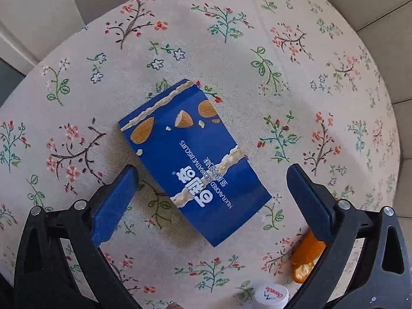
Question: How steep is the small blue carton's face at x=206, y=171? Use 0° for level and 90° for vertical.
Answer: 2 deg

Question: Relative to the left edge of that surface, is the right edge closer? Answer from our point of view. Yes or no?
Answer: No

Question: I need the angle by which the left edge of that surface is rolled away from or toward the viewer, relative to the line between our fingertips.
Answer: Toward by 17 deg

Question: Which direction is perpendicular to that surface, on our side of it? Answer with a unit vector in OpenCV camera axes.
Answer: (0.27, 0.05, -0.96)

